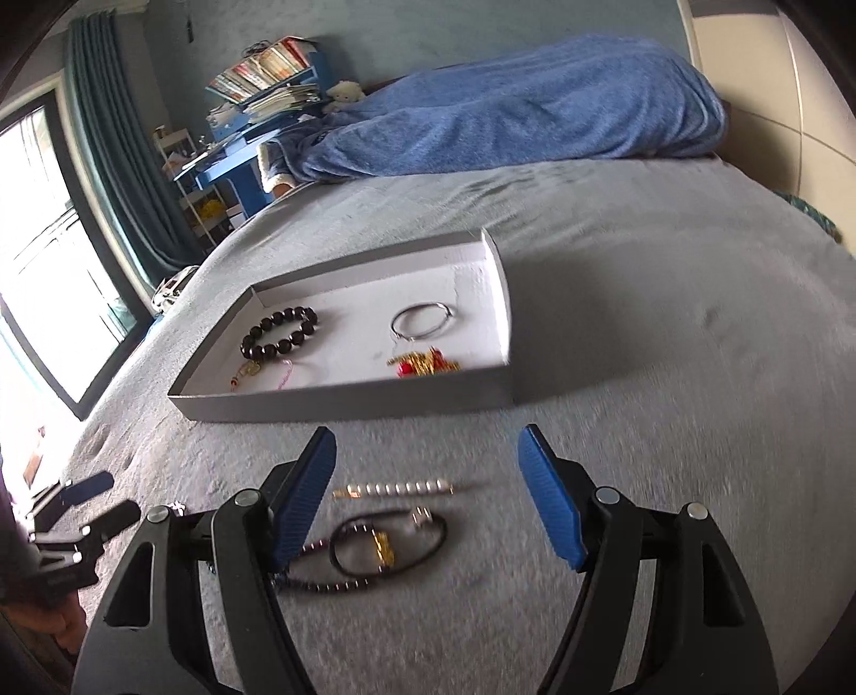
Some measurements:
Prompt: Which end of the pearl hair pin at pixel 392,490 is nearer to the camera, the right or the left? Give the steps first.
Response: Ends: right 453,485; left 332,491
Axis, left to right (right, down, forward): (0.97, -0.17, -0.18)
Result: right

